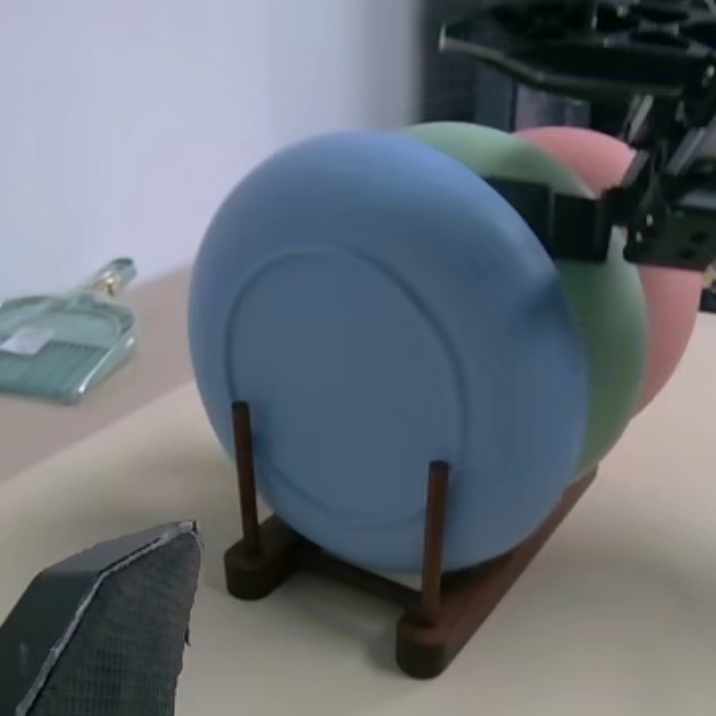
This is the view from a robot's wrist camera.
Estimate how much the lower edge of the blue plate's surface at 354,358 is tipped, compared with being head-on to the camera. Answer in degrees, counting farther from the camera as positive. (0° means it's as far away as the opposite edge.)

21

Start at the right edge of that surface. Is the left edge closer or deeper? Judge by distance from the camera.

Deeper.

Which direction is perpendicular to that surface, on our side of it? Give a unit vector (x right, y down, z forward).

(-0.55, 0.30, -0.78)

